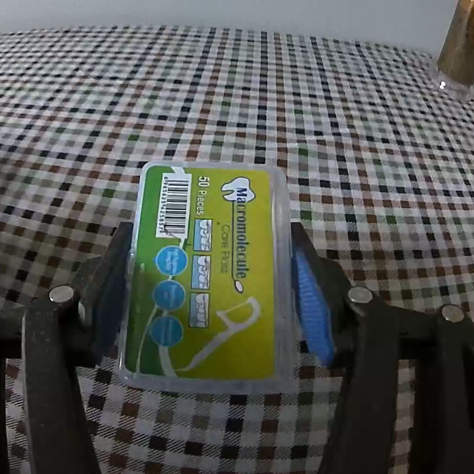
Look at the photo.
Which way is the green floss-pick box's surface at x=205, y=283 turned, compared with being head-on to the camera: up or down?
up

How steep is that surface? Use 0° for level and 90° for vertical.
13 degrees

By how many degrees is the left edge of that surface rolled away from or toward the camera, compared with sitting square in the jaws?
1 degree away

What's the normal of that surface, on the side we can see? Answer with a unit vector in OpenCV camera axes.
x=0.06, y=-0.32, z=-0.94

